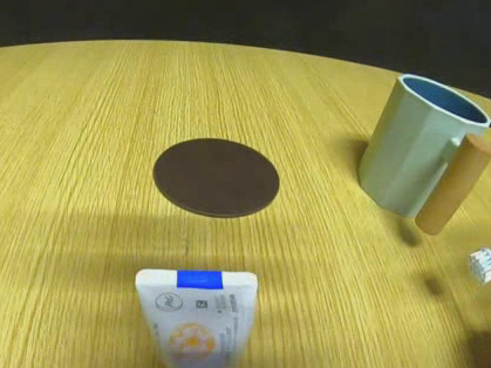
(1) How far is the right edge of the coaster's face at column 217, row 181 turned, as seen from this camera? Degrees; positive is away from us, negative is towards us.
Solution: 10
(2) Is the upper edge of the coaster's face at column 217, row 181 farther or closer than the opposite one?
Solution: Farther.
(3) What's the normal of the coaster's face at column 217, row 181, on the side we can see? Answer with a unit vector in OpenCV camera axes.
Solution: [0.17, -0.73, -0.67]
